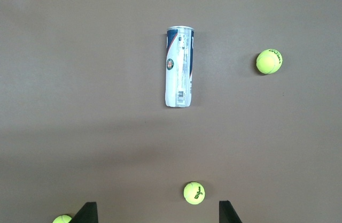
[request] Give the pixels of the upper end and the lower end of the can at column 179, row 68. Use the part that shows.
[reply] column 182, row 25 and column 176, row 107
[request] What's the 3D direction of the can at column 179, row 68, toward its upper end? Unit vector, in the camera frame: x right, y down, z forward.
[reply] (0.07, -0.99, -0.12)
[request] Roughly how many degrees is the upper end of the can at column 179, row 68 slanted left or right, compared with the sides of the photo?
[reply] 4 degrees right
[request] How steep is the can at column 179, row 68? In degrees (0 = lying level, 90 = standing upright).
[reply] 0 degrees
